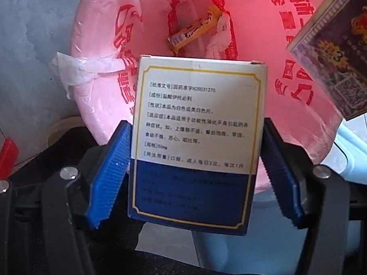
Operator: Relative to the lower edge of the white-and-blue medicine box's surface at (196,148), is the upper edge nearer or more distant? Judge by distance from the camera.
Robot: nearer
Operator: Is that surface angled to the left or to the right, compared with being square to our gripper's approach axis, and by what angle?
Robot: 11° to the left
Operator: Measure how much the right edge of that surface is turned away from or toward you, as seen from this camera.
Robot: 10° toward me
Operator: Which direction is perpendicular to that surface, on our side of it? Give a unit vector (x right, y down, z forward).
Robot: x=-0.22, y=0.14, z=-0.97
